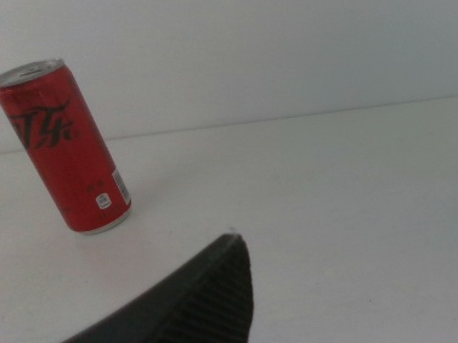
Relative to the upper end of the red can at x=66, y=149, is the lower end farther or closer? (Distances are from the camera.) Farther.
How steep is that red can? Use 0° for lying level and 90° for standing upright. 85 deg.
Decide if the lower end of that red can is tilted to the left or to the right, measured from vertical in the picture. Right.
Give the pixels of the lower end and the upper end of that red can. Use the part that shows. x=108, y=228 and x=23, y=65
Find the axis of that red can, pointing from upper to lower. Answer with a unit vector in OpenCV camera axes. x=0.33, y=0.85, z=0.40
